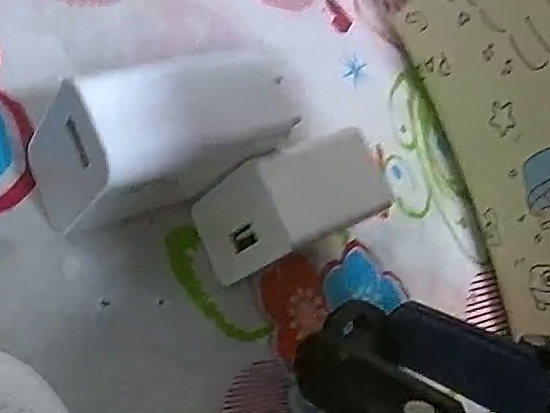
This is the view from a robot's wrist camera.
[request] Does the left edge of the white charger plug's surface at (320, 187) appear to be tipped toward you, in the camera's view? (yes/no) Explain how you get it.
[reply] Normal (right, down, forward): x=0.56, y=-0.30, z=-0.77
Result: yes
